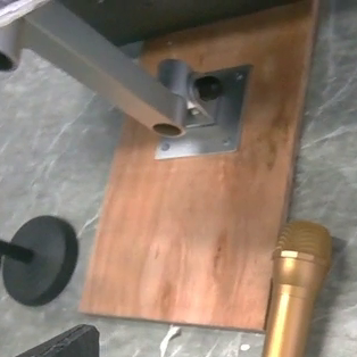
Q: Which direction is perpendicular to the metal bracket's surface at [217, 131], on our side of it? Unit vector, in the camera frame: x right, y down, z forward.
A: x=-0.55, y=-0.41, z=-0.72
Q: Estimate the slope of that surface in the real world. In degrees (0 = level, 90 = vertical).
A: 1°
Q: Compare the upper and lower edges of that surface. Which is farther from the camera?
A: upper
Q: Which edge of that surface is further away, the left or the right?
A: left
